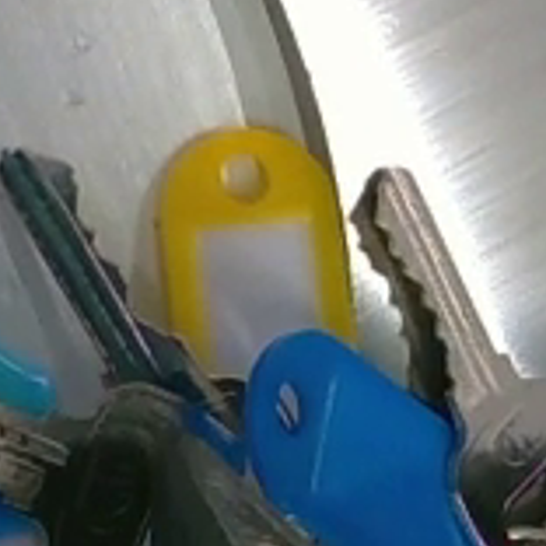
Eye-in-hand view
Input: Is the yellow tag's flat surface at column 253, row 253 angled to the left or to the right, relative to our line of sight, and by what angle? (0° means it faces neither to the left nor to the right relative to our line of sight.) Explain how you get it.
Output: Normal (right, down, forward): x=0.45, y=0.00, z=-0.89
Result: 26° to the right
